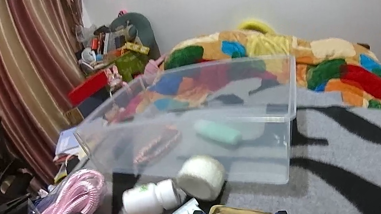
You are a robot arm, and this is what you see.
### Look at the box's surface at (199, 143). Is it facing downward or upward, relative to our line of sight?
downward

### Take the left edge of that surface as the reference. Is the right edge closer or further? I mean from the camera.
closer

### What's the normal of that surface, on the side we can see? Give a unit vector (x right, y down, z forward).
x=-0.37, y=0.53, z=-0.77

